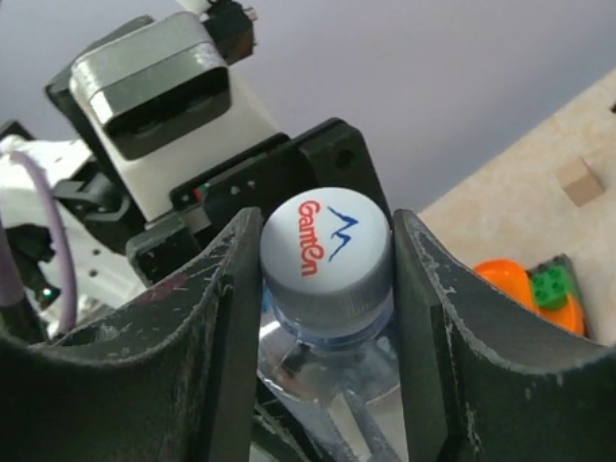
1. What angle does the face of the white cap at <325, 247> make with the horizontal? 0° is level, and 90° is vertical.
40°.
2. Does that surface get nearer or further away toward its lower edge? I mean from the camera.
Nearer.
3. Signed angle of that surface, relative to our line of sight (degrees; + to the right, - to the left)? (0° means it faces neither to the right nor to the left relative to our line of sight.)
-6
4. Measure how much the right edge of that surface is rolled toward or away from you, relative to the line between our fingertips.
4° toward.
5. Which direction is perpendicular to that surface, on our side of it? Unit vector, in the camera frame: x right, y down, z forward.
x=-0.11, y=-0.58, z=-0.81
